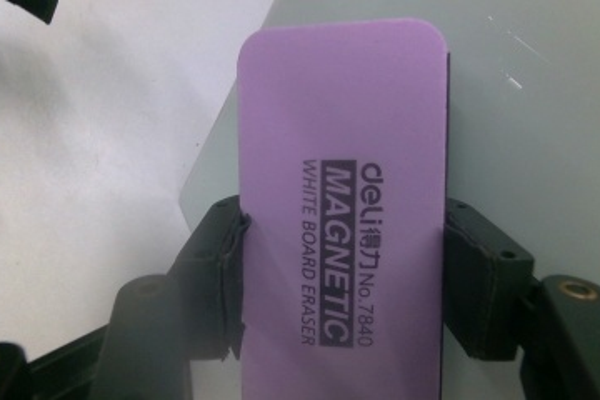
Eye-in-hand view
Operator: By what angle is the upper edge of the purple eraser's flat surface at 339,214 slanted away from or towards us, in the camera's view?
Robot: Towards us by 4 degrees.
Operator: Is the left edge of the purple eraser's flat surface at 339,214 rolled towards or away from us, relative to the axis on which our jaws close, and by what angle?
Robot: Away from us by 11 degrees.
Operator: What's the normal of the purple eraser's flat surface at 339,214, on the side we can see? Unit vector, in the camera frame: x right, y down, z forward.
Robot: [-0.19, 0.04, -0.98]
